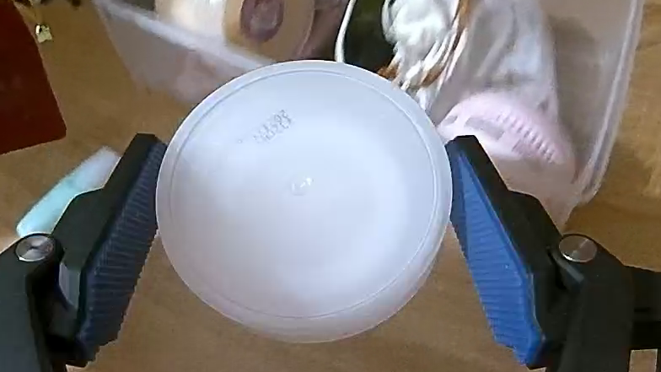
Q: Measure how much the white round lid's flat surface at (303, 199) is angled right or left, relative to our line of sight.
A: 9 deg left
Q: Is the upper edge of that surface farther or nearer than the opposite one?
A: farther
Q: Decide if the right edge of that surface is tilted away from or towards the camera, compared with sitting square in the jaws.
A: towards the camera
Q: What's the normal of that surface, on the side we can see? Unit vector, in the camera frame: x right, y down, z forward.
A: [-0.10, -0.37, -0.93]
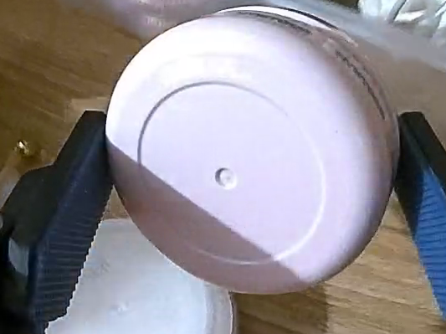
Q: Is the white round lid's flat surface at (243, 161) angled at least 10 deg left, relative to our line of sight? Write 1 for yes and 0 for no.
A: 1
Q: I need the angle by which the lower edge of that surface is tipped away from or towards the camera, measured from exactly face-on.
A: 23 deg away from the camera
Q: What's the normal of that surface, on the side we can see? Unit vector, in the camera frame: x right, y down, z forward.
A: [-0.43, 0.36, -0.83]
